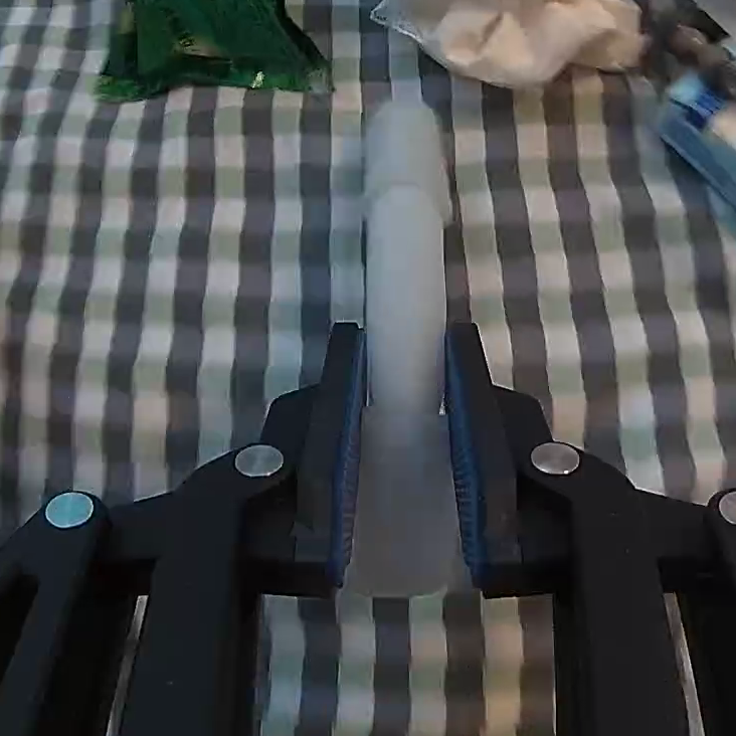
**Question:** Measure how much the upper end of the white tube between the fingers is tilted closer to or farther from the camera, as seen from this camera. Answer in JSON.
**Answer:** {"direction": "farther", "degrees": 16}

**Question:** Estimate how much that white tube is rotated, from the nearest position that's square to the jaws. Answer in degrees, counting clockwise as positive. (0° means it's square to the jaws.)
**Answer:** -1

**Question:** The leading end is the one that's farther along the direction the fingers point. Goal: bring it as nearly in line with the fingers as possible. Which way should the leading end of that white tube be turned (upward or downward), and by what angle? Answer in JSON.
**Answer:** {"turn": "down", "degrees": 46}

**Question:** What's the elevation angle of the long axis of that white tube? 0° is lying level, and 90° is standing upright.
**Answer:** 8 deg

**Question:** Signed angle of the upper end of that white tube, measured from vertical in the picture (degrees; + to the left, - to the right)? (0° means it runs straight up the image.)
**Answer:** 1

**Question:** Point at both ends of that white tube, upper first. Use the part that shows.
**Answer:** [400, 103] and [410, 595]

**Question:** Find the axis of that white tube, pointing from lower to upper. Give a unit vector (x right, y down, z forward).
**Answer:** x=0.00, y=-0.98, z=0.21

